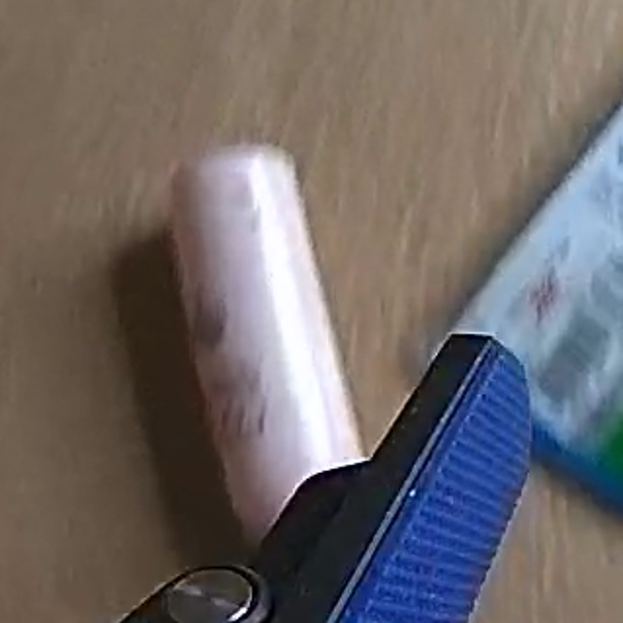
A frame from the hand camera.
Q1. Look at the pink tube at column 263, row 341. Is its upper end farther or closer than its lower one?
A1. farther

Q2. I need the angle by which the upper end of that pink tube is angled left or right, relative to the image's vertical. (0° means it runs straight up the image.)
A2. 10 deg left

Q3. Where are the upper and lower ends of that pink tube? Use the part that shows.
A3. column 235, row 146 and column 303, row 534

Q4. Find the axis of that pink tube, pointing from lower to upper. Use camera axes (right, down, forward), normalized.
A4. [-0.16, -0.97, 0.20]

